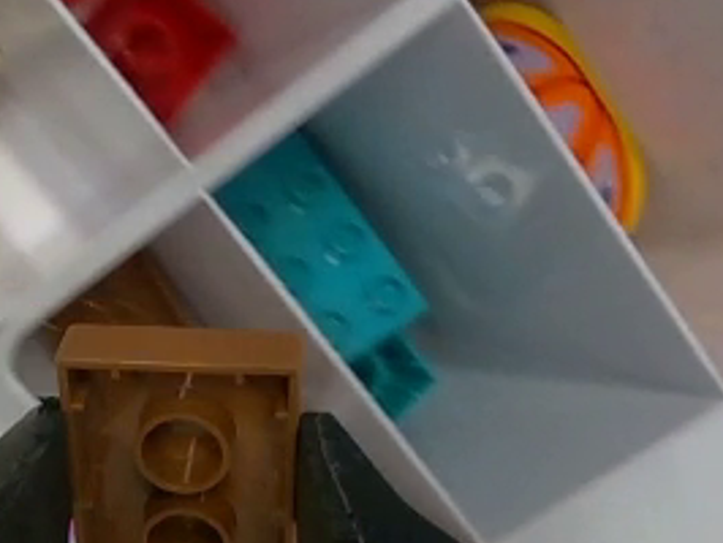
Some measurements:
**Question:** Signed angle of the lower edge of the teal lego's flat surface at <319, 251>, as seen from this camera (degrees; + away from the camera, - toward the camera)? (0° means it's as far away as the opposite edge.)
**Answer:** -14

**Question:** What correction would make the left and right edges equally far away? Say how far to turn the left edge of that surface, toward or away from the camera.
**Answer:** turn it away from the camera by 9 deg

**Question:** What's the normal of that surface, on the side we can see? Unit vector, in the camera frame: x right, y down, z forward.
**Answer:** (0.19, -0.21, -0.96)

